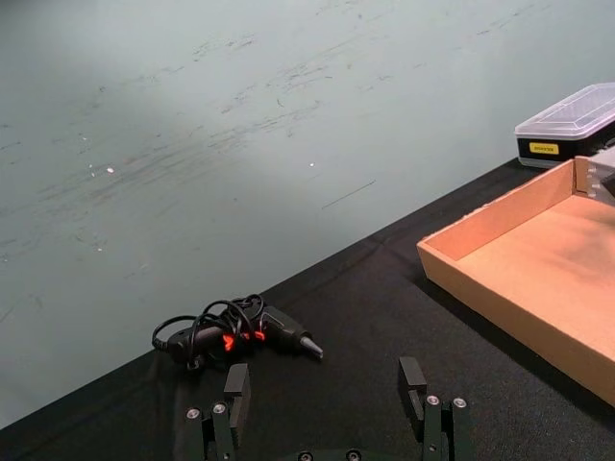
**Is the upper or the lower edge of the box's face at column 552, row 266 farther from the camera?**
upper

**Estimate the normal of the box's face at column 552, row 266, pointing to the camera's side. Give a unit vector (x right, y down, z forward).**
[-0.35, -0.85, -0.39]

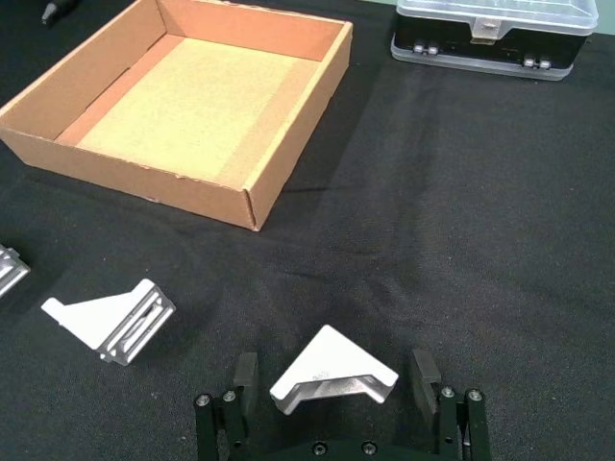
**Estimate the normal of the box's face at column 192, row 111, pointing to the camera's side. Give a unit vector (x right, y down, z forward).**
[-0.01, -0.57, -0.82]

